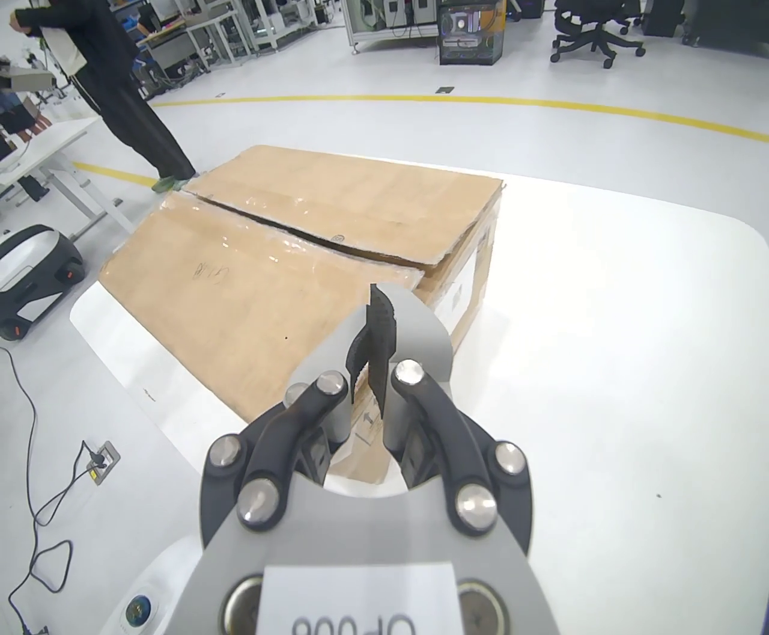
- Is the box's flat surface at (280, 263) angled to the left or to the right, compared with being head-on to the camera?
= Left.
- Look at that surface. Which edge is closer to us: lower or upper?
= Lower.
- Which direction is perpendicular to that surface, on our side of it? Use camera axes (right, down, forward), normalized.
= [-0.17, -0.51, -0.84]
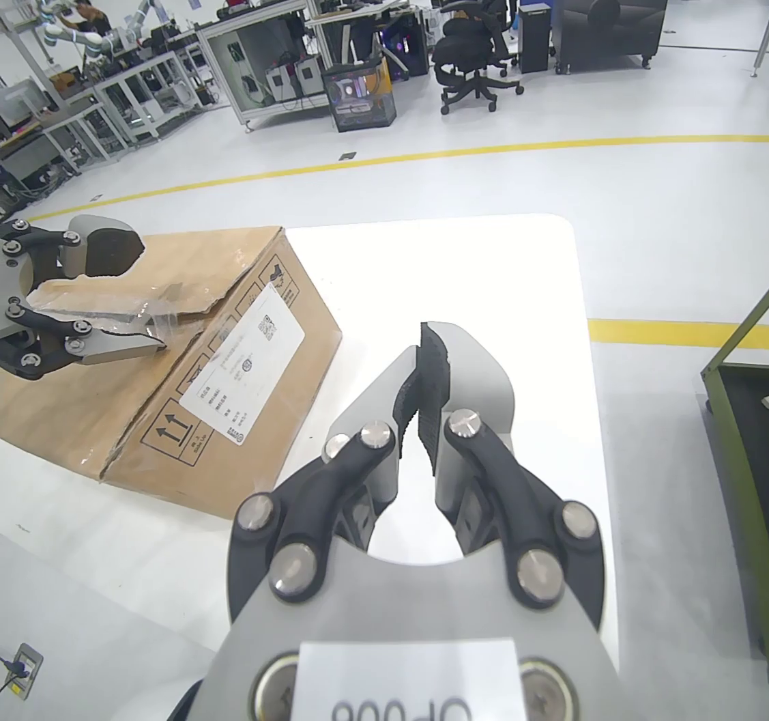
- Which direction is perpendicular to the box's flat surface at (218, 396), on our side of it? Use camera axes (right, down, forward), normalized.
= [0.91, 0.10, -0.41]
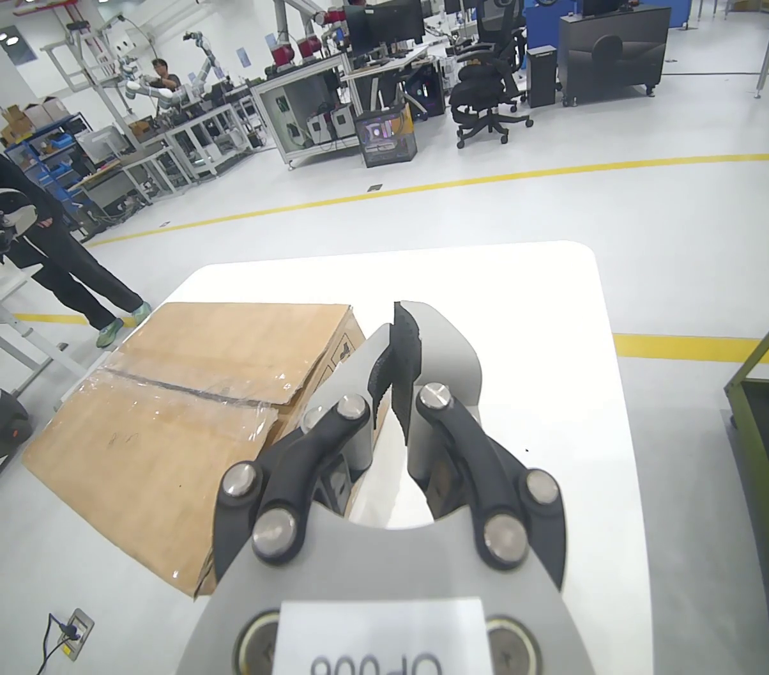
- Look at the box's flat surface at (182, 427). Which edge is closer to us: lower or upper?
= Lower.
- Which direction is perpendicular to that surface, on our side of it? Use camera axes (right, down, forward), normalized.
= [-0.27, -0.65, -0.71]
